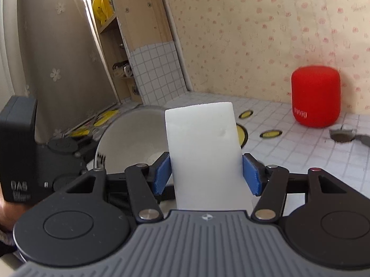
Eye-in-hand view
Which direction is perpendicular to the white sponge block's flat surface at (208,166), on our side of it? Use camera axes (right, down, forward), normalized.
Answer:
x=-0.11, y=-0.11, z=-0.99
